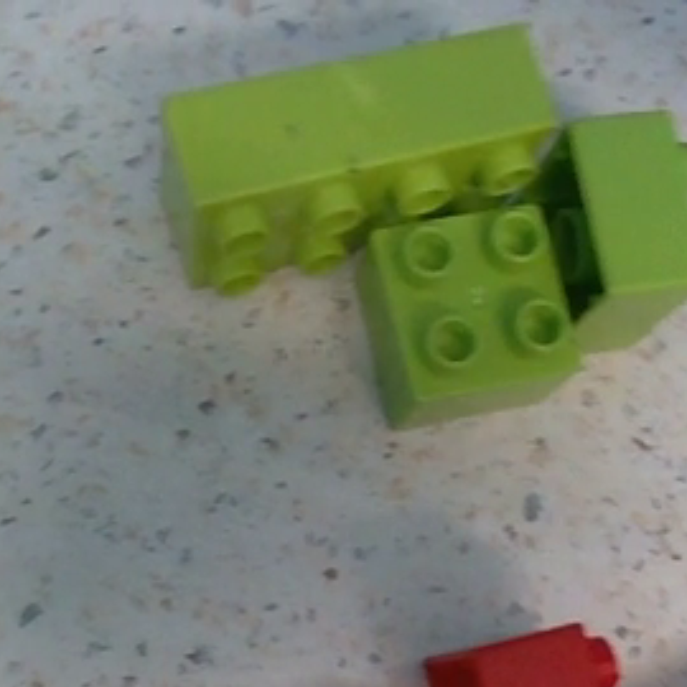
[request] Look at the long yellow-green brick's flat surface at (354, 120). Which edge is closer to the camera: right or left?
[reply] Left
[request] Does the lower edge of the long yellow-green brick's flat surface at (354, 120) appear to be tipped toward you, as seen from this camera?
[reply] Yes
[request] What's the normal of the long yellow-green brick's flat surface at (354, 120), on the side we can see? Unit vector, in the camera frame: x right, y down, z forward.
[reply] x=0.16, y=-0.34, z=-0.93
